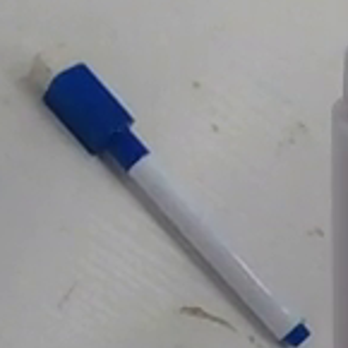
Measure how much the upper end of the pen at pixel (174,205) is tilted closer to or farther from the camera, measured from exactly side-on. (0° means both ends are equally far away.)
4° farther from the camera
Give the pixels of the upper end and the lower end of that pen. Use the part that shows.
(41,55) and (299,346)
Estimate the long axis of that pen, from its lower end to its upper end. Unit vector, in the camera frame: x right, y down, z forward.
(-0.65, -0.75, 0.09)
